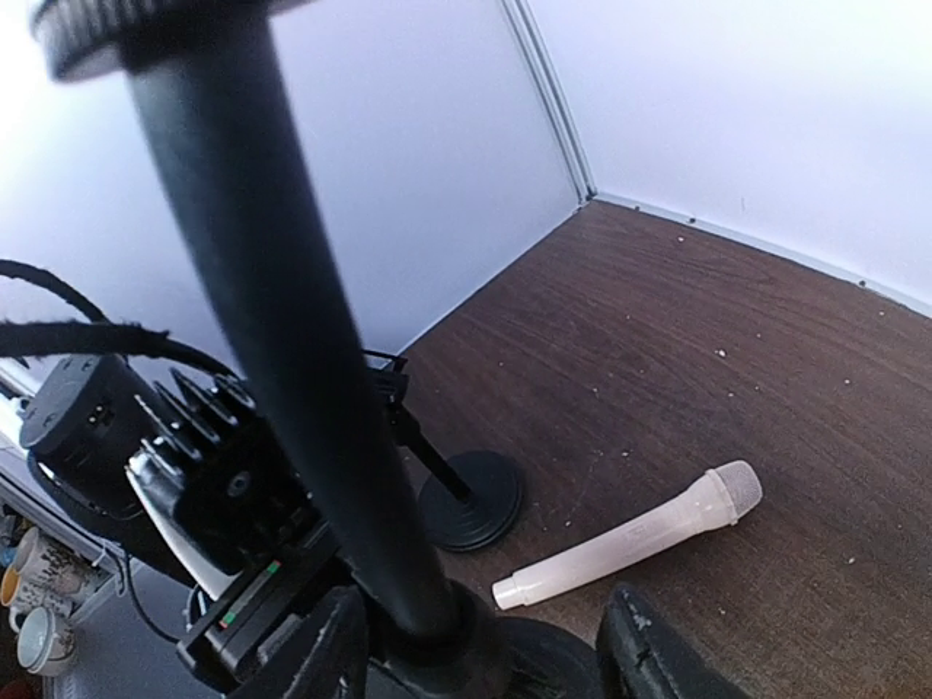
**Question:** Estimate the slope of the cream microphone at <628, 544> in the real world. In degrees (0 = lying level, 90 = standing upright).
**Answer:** 6 degrees.

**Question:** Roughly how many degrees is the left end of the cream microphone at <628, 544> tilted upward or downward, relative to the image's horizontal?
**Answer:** Downward by 25 degrees.

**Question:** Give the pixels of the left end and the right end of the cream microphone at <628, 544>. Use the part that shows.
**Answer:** <495, 600> and <756, 476>

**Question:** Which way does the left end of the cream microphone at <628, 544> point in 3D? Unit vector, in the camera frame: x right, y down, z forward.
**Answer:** (-0.86, 0.47, 0.20)

